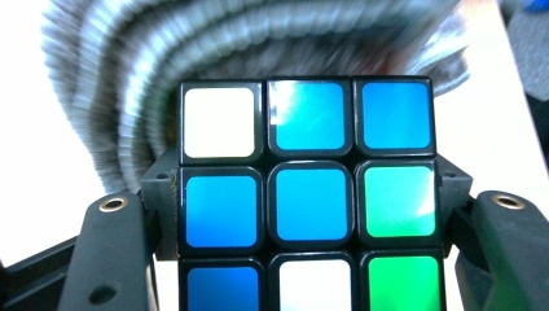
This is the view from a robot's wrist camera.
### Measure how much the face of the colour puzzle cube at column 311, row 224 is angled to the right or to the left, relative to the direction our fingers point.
left by 2°

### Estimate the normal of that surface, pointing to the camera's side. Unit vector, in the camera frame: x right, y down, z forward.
(-0.03, -0.03, -1.00)

